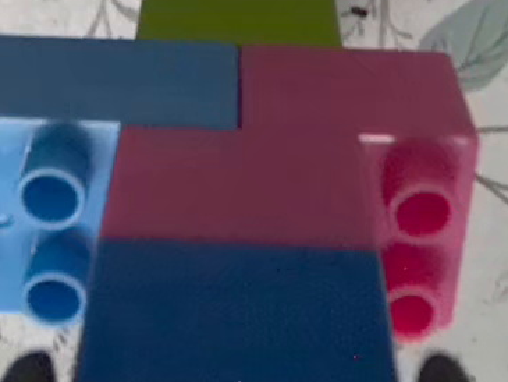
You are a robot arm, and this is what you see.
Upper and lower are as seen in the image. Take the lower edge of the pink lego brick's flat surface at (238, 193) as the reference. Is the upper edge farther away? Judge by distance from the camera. yes
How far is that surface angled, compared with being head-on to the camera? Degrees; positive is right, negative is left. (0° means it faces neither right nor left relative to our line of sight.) 3
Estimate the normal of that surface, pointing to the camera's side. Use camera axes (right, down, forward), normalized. (0.03, -0.80, -0.60)
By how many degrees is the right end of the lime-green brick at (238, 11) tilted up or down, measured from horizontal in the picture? 2 degrees down
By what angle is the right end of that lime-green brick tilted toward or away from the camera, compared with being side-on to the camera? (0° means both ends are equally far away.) 5 degrees toward the camera
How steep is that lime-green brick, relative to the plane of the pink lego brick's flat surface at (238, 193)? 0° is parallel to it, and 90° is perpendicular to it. 2 degrees
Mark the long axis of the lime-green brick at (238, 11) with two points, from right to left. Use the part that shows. (339, 15) and (138, 7)
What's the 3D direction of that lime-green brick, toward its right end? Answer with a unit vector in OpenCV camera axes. (1.00, 0.05, -0.06)
